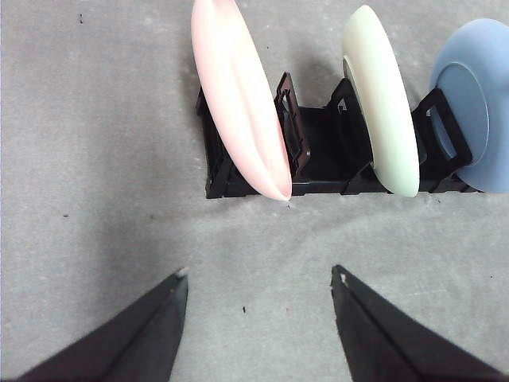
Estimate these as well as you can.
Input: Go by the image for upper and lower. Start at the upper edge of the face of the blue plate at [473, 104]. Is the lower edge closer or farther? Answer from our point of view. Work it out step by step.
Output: Normal (right, down, forward): x=-0.97, y=0.23, z=-0.05
Result: Farther
